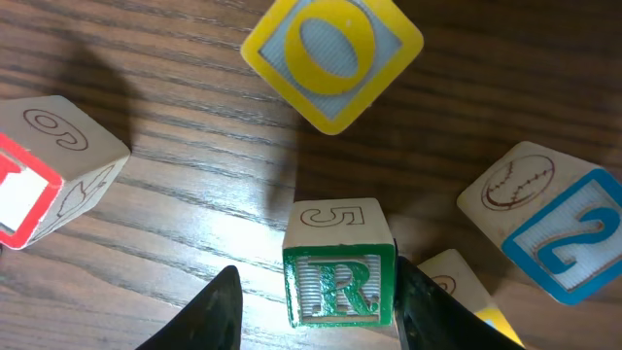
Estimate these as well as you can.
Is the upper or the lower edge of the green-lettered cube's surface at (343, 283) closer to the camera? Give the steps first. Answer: Normal (right, down, forward): x=-0.05, y=0.28, z=-0.96
Result: upper
